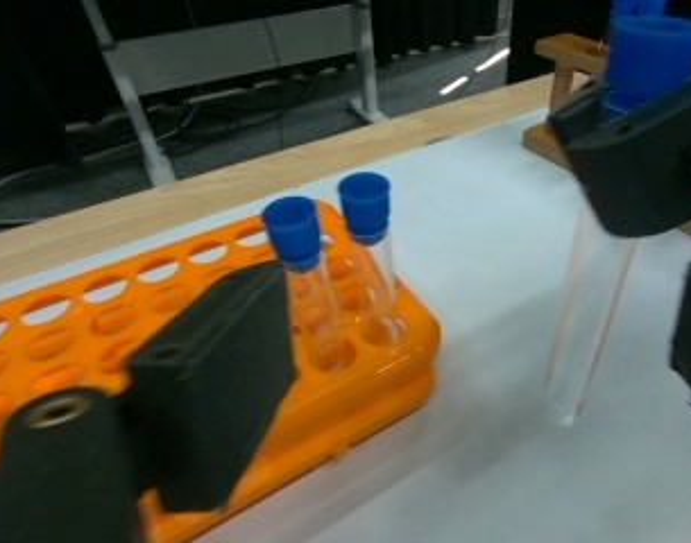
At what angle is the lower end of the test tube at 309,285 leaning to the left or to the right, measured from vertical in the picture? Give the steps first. Ends: lower 334,371; upper 285,198
Result: 16° to the right
